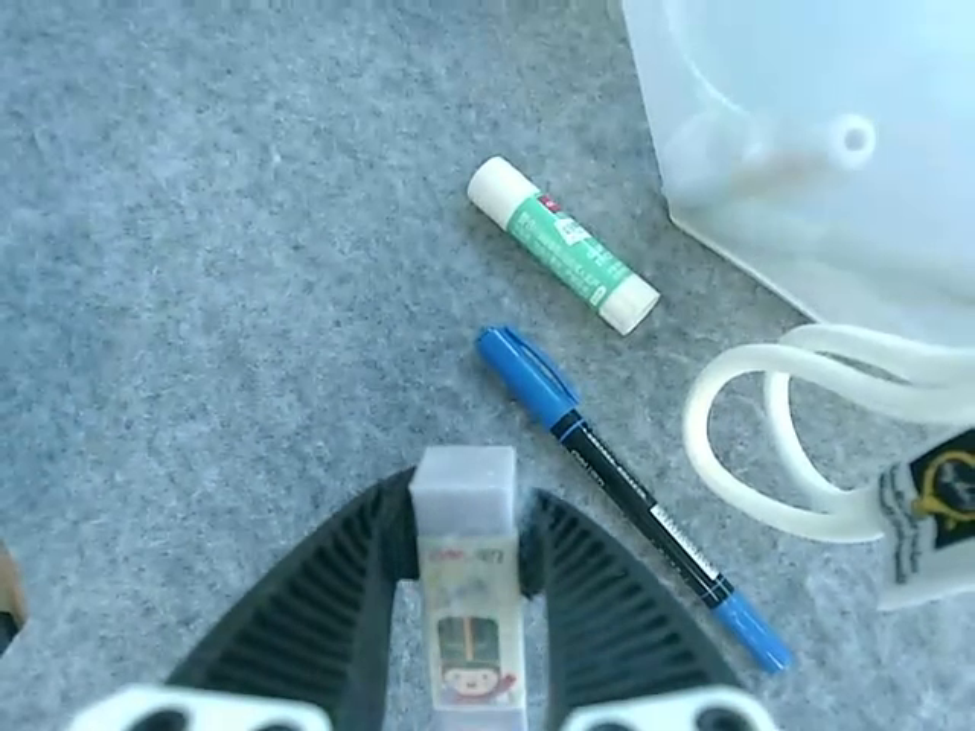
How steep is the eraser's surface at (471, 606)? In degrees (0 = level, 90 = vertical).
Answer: 45°.
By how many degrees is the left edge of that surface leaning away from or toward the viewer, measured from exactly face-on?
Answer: Away by 9°.
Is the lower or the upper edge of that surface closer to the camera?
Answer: Upper.
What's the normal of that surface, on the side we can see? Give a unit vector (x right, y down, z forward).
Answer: [-0.10, 0.32, -0.94]
